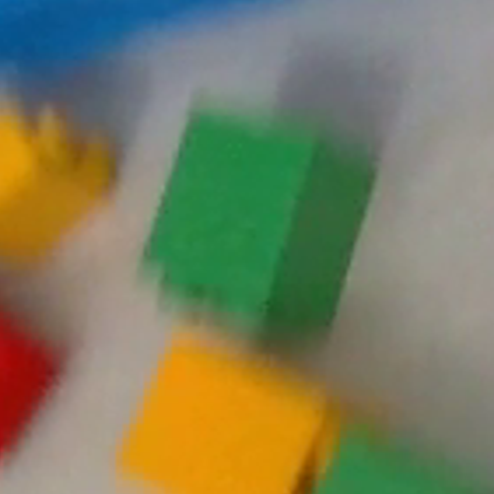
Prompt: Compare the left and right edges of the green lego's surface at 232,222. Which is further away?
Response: left

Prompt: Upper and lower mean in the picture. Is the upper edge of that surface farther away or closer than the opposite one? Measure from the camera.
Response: farther away

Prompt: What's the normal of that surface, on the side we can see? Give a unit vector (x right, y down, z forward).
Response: (-0.45, -0.21, -0.87)

